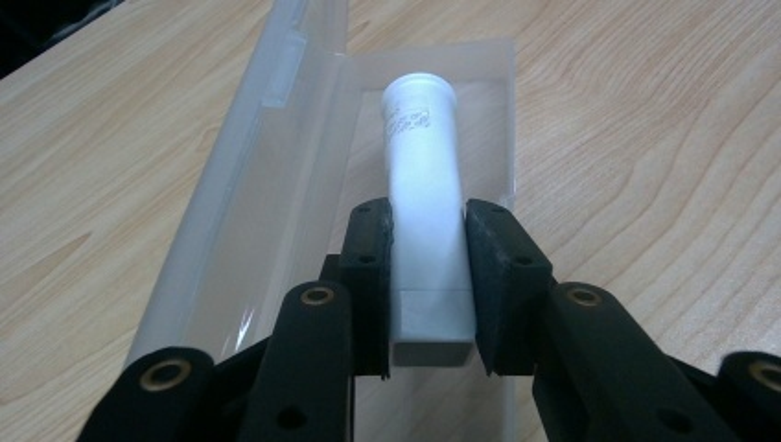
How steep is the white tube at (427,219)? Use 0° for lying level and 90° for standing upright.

1 degree

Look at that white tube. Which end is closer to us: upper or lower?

The lower end

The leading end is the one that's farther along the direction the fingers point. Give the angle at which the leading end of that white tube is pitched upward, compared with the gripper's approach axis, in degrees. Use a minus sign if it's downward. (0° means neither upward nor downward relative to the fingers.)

43

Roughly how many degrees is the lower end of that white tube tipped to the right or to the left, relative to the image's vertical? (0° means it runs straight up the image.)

To the right by 4 degrees

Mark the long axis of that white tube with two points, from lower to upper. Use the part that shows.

(437,366) and (416,73)

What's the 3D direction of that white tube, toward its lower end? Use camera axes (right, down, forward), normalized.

x=0.02, y=0.87, z=-0.49

